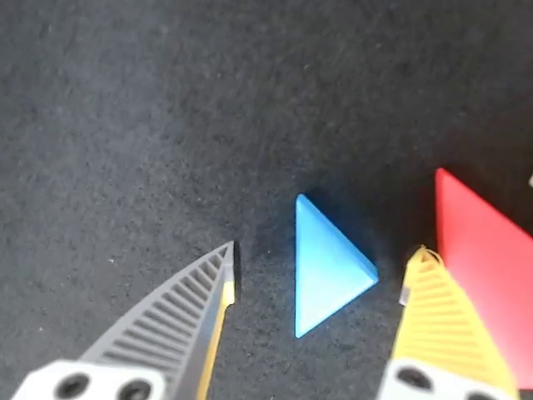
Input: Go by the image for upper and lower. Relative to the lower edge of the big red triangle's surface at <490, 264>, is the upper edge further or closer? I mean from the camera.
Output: Closer.
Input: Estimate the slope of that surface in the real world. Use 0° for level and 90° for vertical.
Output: 9 degrees.
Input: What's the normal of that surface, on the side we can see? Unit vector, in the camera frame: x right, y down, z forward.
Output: x=-0.20, y=0.18, z=-0.96
